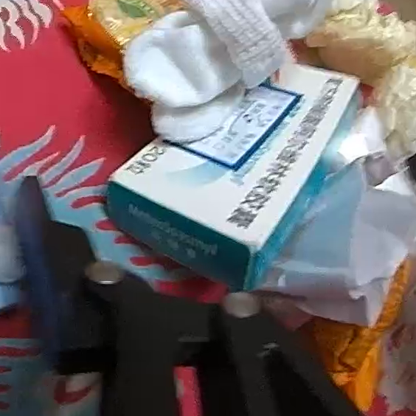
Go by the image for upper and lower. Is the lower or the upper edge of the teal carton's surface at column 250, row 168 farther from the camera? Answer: The upper edge.
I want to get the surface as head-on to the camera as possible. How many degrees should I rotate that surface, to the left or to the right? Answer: Turn it to the left by 5 degrees.
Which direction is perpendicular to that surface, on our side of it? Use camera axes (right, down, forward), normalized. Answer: (0.03, -0.72, -0.69)
